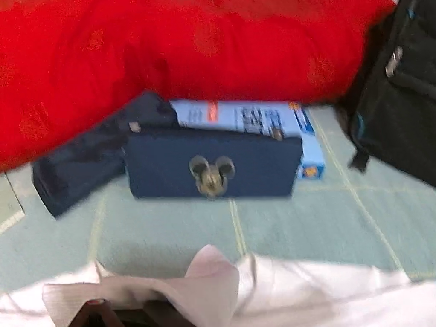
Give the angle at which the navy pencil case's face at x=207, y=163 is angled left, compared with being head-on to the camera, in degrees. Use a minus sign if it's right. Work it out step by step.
Normal (right, down, forward): (0.04, 0.38, -0.93)
Result: 0
